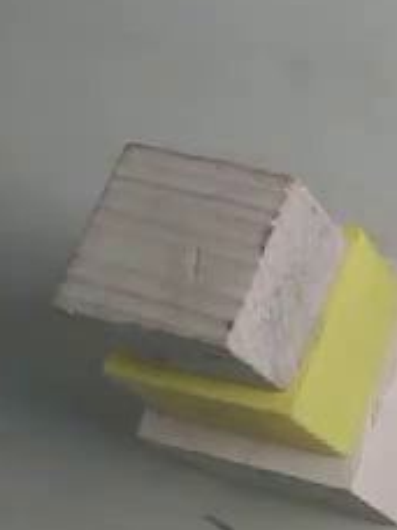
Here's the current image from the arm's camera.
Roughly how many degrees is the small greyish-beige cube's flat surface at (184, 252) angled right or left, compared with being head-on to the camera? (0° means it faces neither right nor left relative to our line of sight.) 25° left
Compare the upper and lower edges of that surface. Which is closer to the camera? The lower edge
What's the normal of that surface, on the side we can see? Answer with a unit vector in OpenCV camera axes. [-0.38, -0.33, -0.86]
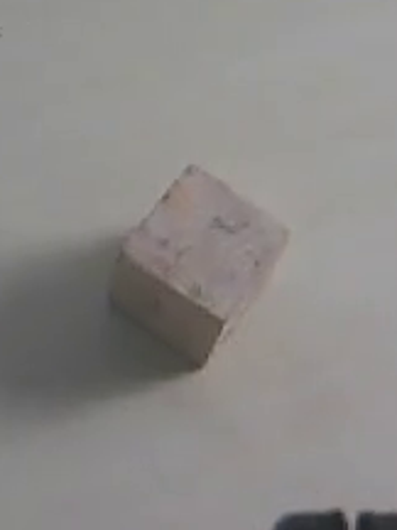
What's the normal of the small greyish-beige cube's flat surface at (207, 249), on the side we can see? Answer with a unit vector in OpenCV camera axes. [0.18, -0.45, -0.87]
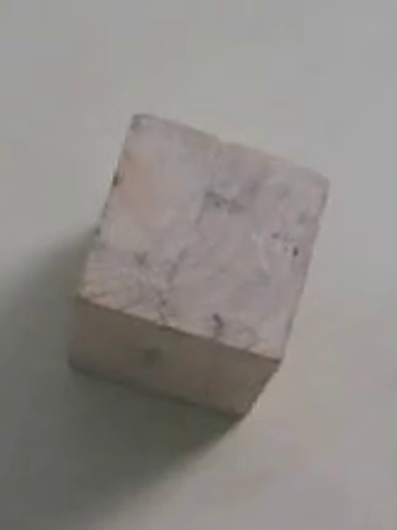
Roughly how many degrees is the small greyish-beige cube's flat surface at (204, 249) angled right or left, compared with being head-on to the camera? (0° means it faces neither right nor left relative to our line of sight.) 10° right
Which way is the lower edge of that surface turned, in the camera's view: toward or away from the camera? Toward the camera
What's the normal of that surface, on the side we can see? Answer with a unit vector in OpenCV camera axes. [0.16, -0.40, -0.90]
